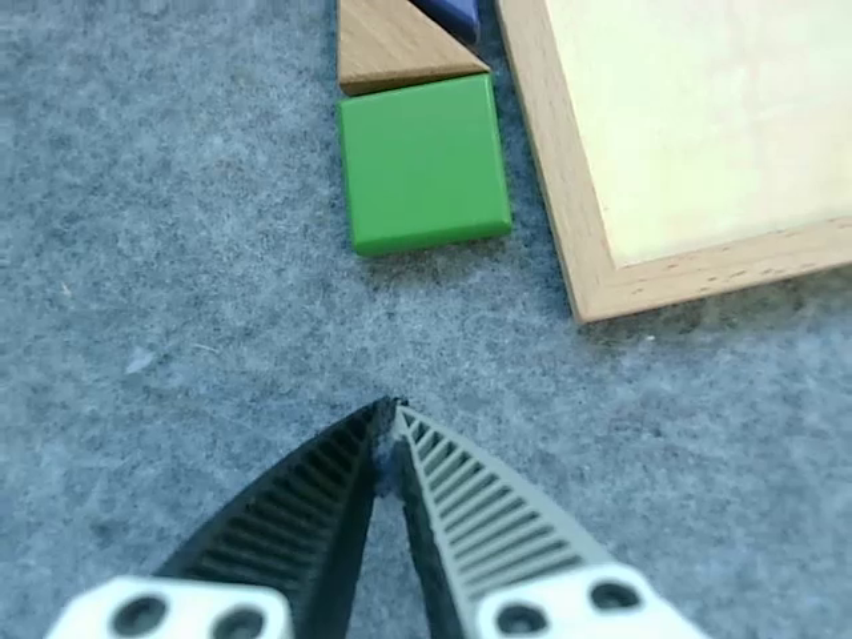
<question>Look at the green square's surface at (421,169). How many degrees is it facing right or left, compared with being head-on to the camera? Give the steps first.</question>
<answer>Normal (right, down, forward): (-0.13, -0.10, -0.99)
Result: 8° left</answer>
